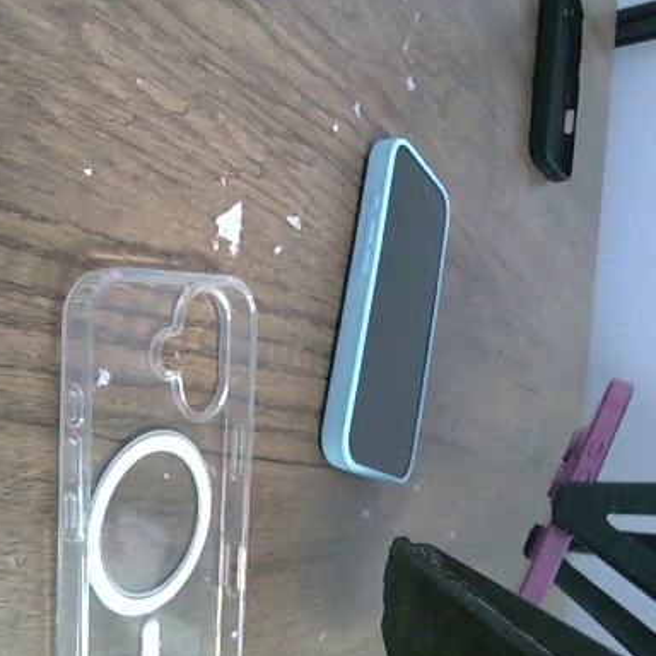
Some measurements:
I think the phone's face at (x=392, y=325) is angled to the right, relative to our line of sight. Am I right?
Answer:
yes
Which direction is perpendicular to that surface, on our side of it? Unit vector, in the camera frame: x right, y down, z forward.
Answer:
(0.88, 0.03, -0.47)
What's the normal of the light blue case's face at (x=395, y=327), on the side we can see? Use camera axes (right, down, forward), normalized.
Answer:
(0.88, 0.02, -0.47)
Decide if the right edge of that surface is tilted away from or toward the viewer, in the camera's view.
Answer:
away from the viewer
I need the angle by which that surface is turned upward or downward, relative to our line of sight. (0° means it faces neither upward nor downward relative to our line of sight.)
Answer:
downward by 4 degrees
